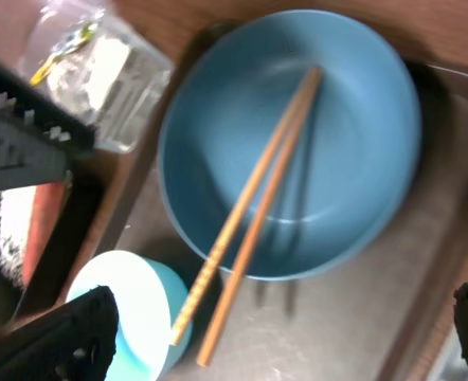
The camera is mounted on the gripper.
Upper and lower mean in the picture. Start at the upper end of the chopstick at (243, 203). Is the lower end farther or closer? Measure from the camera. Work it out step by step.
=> Ends: lower (170, 343); upper (312, 71)
Axis, upper to lower (right, down, forward): (-0.46, 0.87, -0.20)
Result: Closer.
